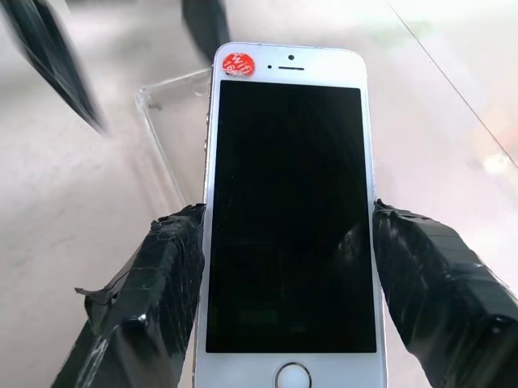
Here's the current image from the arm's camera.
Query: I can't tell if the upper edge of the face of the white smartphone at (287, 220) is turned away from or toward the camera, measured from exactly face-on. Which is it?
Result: Away
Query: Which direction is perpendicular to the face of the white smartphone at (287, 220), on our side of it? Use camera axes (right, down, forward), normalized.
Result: (0.06, -0.27, -0.96)
